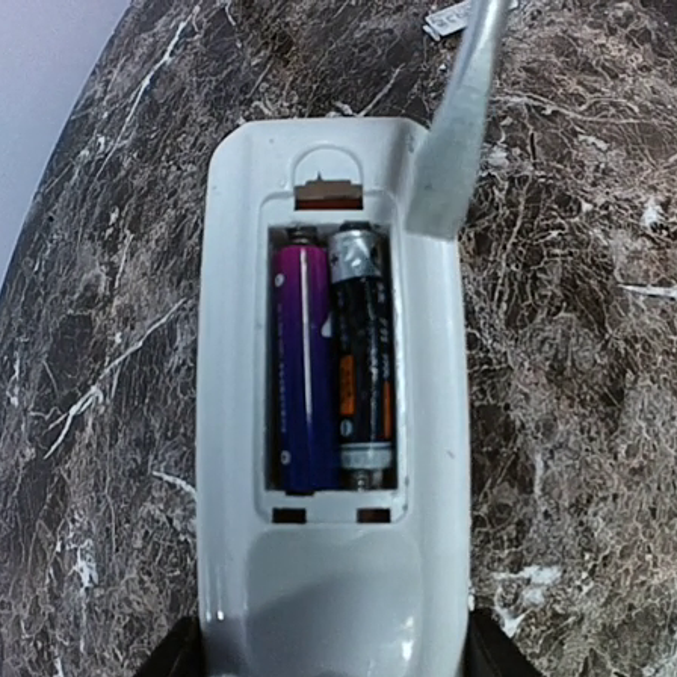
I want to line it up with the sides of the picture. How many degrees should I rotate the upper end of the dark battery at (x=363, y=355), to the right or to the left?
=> Turn it 3 degrees right.
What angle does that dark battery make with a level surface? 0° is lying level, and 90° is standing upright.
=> 7 degrees.
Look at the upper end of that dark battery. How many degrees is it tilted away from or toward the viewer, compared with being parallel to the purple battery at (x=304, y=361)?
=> 0 degrees.
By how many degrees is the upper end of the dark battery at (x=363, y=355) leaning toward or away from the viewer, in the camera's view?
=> 10 degrees away.
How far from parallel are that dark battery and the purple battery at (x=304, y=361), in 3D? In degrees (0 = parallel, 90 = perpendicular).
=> 1 degree.
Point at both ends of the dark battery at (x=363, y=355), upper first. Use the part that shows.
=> (x=354, y=222) and (x=370, y=488)
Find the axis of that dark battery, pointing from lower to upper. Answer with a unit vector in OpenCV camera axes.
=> (-0.05, -0.98, 0.19)
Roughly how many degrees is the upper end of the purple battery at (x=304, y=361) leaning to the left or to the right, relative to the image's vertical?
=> 2 degrees left.
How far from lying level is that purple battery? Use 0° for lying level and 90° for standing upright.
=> 6 degrees.
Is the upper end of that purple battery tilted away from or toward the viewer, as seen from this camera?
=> Away.
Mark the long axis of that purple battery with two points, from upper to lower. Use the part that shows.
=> (x=300, y=230) and (x=308, y=493)
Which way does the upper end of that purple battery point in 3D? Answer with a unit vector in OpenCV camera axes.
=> (-0.04, -0.98, 0.20)
